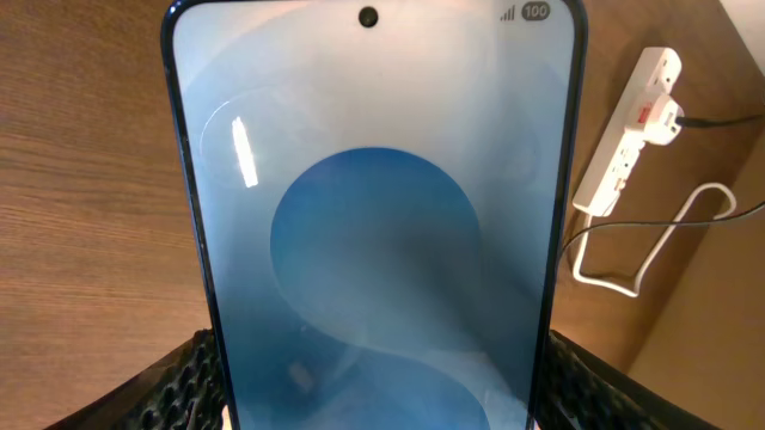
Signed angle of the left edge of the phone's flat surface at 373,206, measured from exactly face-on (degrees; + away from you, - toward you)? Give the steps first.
Normal (right, down, forward): [0.00, 0.27, -0.96]
Result: 2
